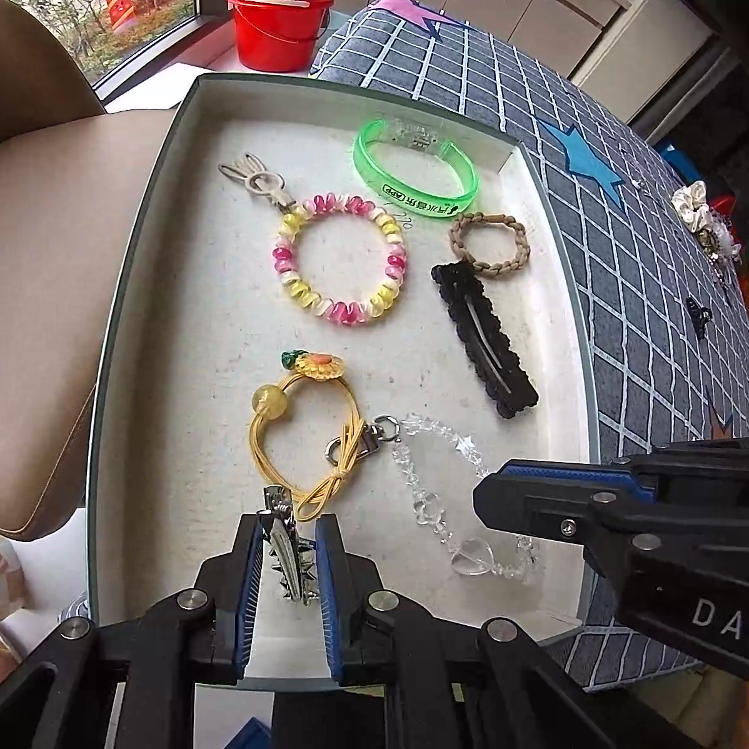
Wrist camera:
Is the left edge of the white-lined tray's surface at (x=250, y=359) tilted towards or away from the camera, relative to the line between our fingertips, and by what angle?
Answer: 5 deg towards the camera.
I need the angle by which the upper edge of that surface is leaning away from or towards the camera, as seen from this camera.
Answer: 18 deg away from the camera.
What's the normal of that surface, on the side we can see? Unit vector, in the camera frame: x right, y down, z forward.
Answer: [0.30, -0.27, -0.91]
